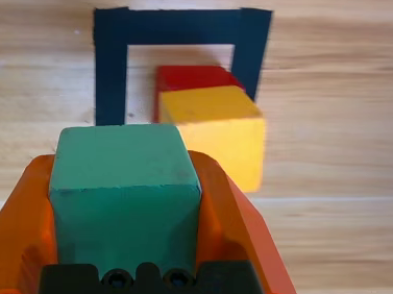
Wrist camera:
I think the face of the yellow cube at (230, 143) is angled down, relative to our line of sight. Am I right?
yep
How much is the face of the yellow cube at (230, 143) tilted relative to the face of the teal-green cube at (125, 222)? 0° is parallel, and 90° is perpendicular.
2°
